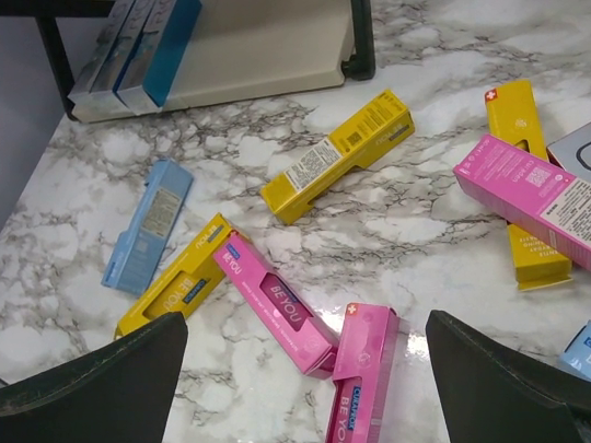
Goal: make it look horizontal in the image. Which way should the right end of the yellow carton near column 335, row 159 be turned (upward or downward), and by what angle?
turn it 37 deg downward
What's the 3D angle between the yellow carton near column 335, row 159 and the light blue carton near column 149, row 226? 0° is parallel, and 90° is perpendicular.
41 deg
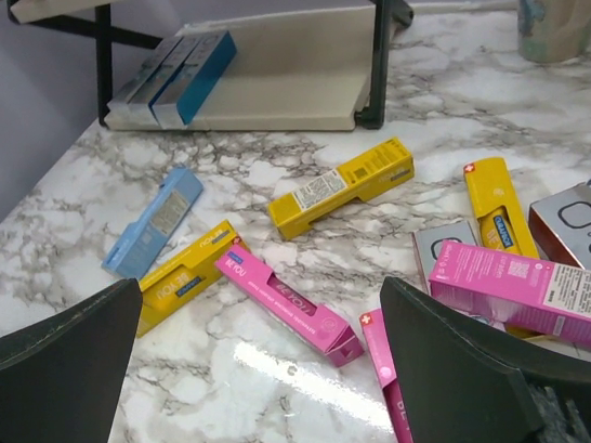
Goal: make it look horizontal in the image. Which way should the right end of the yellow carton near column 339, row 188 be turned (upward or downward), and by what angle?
turn it 27 deg downward
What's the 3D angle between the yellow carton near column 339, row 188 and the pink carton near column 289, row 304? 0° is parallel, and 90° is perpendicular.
64 deg
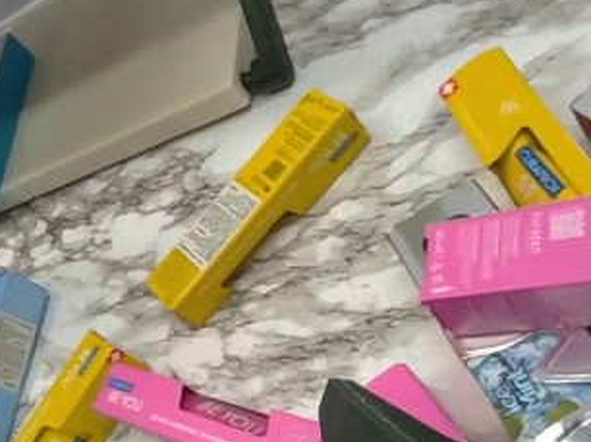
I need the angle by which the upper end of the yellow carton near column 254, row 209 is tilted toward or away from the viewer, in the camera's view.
3 deg away from the viewer
